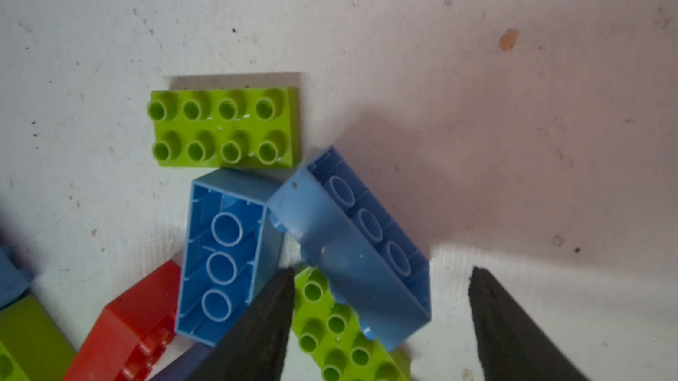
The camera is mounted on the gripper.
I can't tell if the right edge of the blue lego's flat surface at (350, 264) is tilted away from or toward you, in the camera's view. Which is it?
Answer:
toward me
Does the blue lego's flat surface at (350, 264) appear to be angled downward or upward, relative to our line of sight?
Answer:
downward
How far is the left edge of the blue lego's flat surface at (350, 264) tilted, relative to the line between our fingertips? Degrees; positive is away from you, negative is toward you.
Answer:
8
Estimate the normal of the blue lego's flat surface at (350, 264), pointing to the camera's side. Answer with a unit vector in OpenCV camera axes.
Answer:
[-0.25, 0.33, -0.91]
